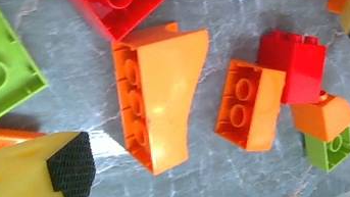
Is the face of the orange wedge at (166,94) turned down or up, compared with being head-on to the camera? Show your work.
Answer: Normal (right, down, forward): x=0.51, y=0.28, z=-0.82
Result: Down.
